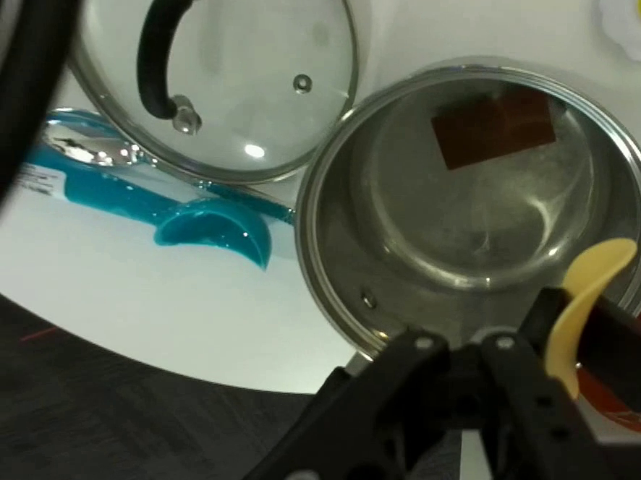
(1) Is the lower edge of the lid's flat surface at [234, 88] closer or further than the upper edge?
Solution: Further.
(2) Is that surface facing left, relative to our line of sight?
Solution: Yes.
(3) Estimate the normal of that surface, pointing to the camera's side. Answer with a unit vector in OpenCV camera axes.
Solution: (-0.28, 0.45, -0.85)
